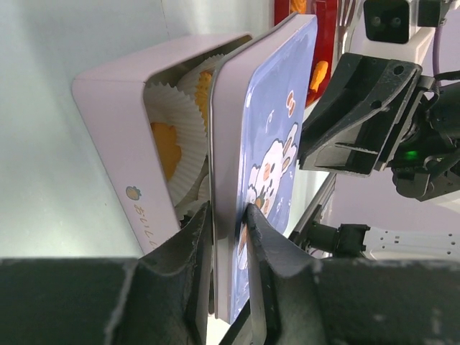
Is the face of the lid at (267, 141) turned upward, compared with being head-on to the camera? No
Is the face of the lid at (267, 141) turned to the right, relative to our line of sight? Yes
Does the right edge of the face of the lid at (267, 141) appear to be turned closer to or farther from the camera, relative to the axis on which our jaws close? Farther
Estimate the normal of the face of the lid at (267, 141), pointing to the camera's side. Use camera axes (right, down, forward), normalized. [0.88, 0.26, -0.39]
